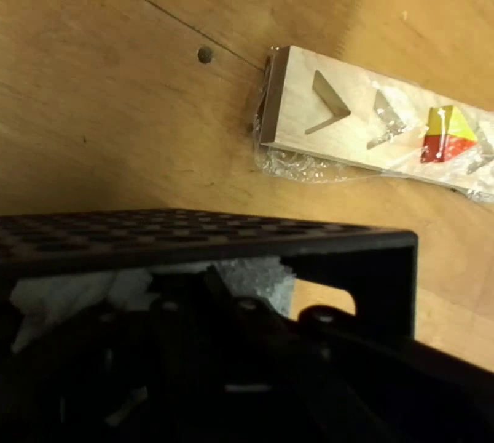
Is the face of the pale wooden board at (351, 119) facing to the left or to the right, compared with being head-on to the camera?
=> to the right
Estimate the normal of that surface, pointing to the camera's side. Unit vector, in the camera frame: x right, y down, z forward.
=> (0.61, 0.12, -0.78)
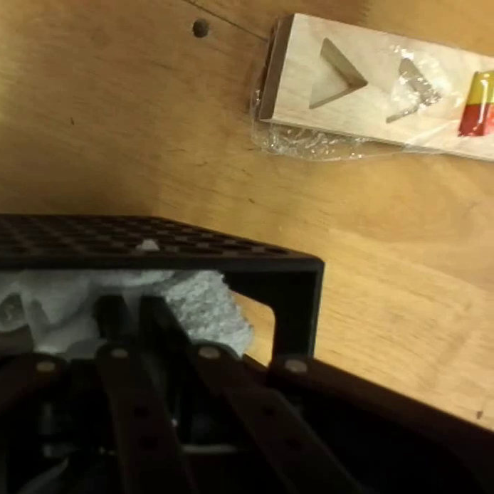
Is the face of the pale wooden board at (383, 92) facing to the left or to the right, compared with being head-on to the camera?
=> to the right
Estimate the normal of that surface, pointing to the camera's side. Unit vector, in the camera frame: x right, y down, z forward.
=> (0.51, 0.20, -0.83)
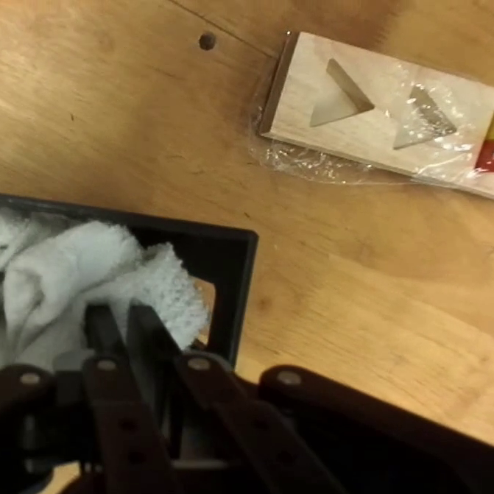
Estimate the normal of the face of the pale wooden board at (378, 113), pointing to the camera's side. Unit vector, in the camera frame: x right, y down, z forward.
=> (0.41, 0.13, -0.90)
